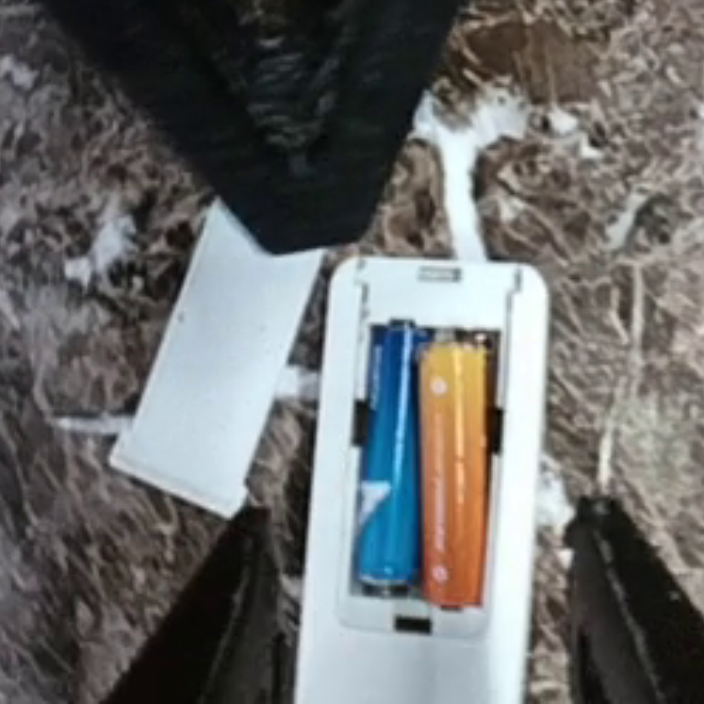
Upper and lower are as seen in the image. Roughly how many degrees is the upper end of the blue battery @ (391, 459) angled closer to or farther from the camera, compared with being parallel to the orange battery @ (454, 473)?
6 degrees farther from the camera
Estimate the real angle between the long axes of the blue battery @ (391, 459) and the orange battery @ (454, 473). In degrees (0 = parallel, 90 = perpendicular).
6 degrees
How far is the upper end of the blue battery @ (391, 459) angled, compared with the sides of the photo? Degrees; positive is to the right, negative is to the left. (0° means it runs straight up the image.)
1
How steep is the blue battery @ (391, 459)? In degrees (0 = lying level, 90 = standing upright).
0 degrees
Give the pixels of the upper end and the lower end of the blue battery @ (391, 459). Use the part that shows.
(394, 325) and (387, 592)
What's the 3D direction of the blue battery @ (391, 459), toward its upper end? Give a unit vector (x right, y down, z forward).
x=0.04, y=-1.00, z=0.06
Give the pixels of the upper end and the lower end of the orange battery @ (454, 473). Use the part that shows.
(451, 340) and (456, 606)
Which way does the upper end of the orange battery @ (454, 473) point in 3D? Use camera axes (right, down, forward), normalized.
x=-0.01, y=-1.00, z=-0.04
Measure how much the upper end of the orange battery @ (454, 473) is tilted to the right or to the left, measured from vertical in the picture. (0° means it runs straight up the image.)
1 degree to the left
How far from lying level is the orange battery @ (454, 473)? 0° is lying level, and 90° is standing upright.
6 degrees
